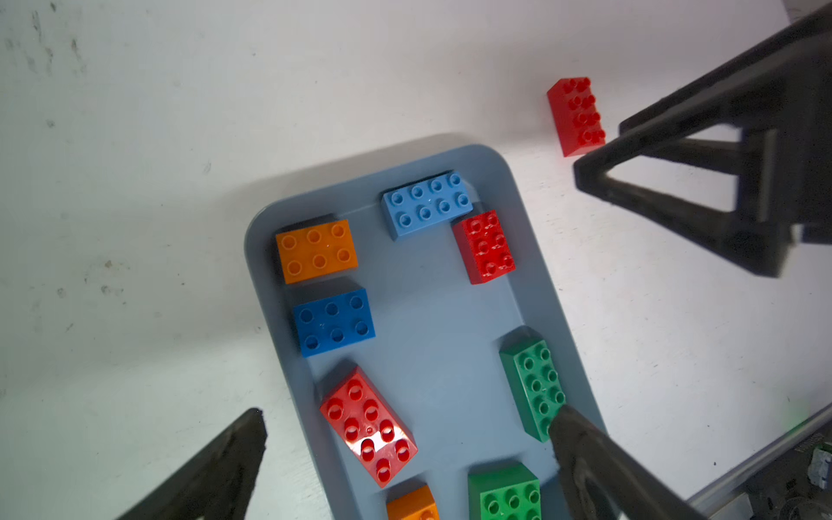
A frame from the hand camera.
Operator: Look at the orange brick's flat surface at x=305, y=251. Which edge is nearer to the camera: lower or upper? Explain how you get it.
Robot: Normal (right, down, forward): x=0.26, y=-0.12, z=-0.96
Result: The lower edge
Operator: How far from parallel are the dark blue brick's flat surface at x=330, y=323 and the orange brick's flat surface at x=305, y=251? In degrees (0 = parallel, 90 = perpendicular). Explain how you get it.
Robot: Normal (right, down, forward): x=0.24, y=-0.08, z=-0.97
Other normal: x=0.26, y=-0.12, z=-0.96
Result: 3 deg
